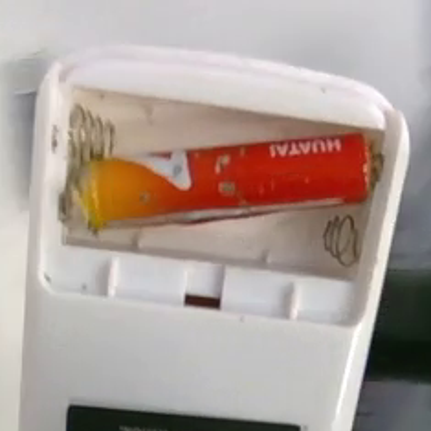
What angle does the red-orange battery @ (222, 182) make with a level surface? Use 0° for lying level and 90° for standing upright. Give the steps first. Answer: Ends: right (375, 166); left (74, 198)
Axis, left to right (right, down, forward): [0.99, -0.10, 0.04]
Up: [0.88, -0.03, -0.48]
Result: 59 degrees.
